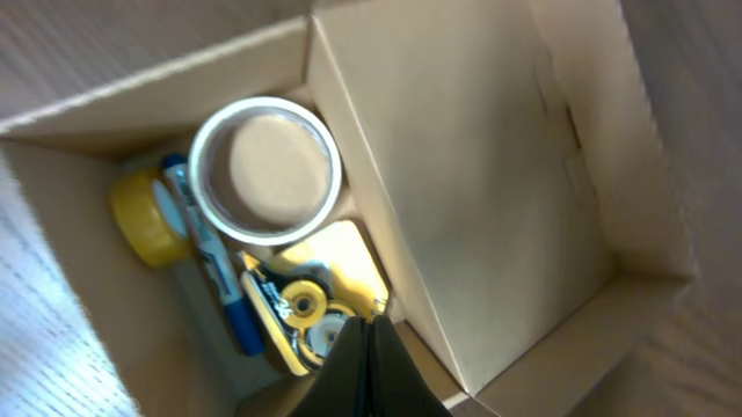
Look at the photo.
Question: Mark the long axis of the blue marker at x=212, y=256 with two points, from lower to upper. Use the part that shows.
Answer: x=258, y=354 and x=167, y=155

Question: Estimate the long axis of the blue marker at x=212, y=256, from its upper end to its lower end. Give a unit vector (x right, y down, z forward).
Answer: [0.33, 0.92, 0.20]

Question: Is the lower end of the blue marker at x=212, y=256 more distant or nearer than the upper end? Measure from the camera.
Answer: more distant

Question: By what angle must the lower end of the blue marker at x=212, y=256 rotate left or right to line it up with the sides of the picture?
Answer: turn it left by 25 degrees

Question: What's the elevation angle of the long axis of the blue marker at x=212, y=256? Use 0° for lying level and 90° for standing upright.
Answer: 5 degrees

